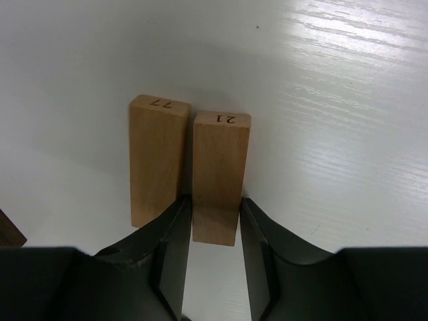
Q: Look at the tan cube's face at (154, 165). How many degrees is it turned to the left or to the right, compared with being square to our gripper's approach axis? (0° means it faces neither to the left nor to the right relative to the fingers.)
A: Left by 5 degrees
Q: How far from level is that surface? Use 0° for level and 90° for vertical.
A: 1 degree
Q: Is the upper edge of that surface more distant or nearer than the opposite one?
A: Nearer
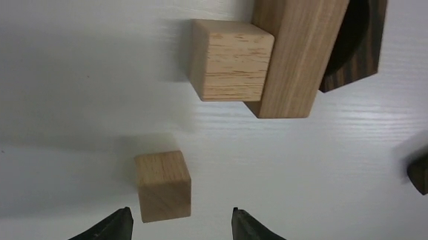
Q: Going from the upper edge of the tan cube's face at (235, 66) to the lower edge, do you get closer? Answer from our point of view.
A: No
